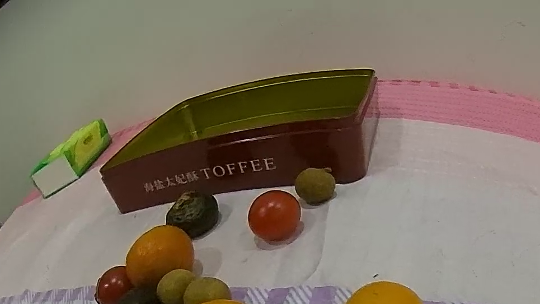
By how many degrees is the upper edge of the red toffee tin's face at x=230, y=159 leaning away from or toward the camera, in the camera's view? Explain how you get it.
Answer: Normal (right, down, forward): (-0.28, 0.43, -0.86)
Result: 29° toward
